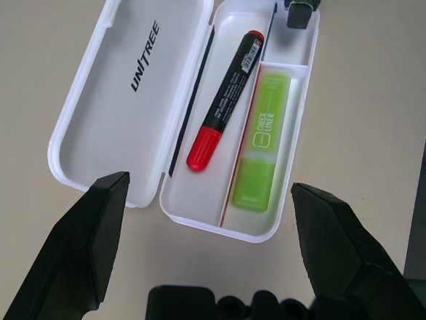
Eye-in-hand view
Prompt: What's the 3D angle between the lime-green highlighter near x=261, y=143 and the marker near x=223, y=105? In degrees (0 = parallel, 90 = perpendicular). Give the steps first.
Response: Ends: upper x=278, y=72; lower x=246, y=209
Axis, lower to upper (right, down, forward): (0.25, -0.93, 0.26)
Other ends: upper x=257, y=31; lower x=193, y=170
Other axis, lower to upper: (0.40, -0.89, 0.23)
Result: 9°

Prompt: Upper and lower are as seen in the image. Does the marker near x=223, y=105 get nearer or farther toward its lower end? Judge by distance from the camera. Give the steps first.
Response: Ends: lower x=193, y=170; upper x=257, y=31
Axis, upper to lower (right, down, forward): (-0.40, 0.89, -0.23)
Result: nearer

